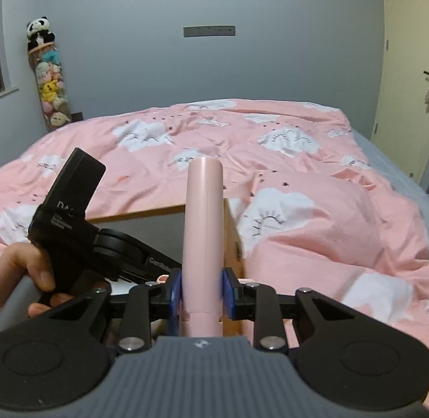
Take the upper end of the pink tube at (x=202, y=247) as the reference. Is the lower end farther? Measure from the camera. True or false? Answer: false
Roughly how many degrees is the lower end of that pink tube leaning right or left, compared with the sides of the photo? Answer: left by 1 deg
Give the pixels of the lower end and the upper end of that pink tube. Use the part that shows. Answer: (x=200, y=337) and (x=205, y=156)
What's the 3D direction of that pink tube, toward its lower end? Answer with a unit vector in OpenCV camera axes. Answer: x=0.00, y=0.88, z=-0.47
